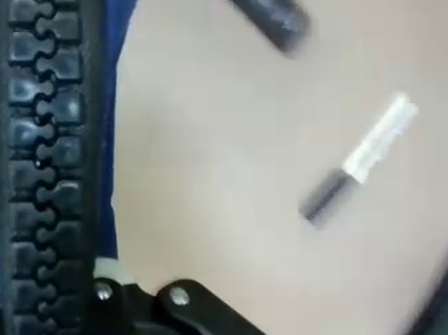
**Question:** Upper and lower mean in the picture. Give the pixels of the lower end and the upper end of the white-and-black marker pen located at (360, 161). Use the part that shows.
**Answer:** (304, 218) and (411, 100)

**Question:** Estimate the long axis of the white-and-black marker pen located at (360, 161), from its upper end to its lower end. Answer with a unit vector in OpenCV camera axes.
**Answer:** [-0.73, 0.67, -0.08]

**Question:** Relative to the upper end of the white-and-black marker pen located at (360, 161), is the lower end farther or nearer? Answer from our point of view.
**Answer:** Nearer.

